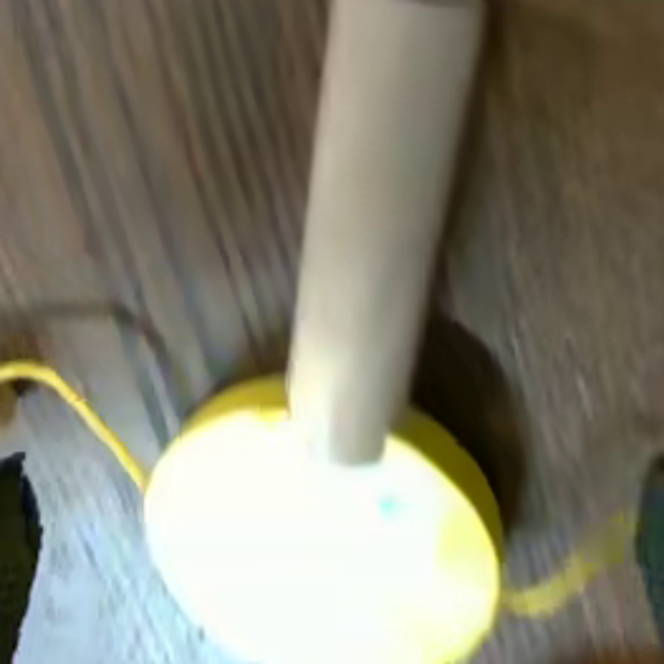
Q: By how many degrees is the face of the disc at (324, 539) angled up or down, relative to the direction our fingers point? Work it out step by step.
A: Normal (right, down, forward): (-0.21, 0.55, -0.81)
Fingers: (0.02, -0.57, 0.82)
Result: 0 degrees.
